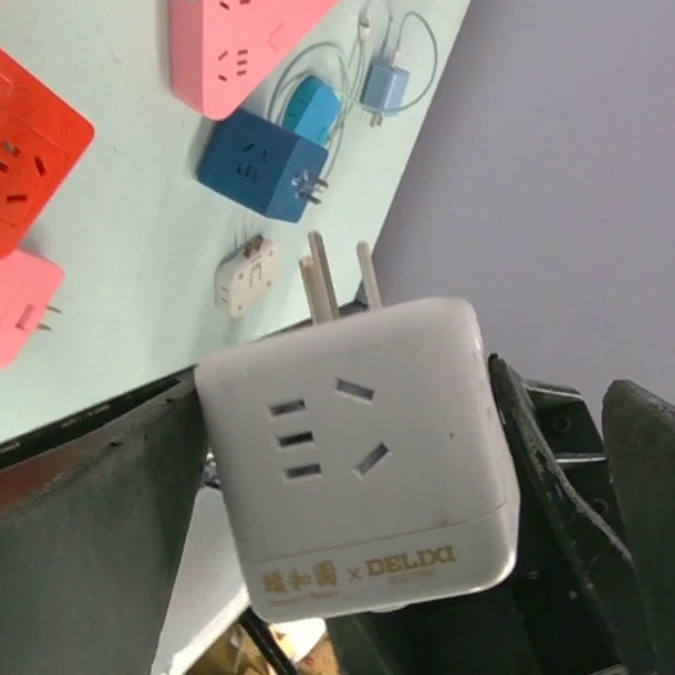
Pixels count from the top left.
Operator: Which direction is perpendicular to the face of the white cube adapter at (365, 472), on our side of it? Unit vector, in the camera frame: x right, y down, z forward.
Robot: (-0.26, 0.07, -0.96)
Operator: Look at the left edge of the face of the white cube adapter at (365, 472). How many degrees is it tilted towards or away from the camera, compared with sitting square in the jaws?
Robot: away by 9 degrees
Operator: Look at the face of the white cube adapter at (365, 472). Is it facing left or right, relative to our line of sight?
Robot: left
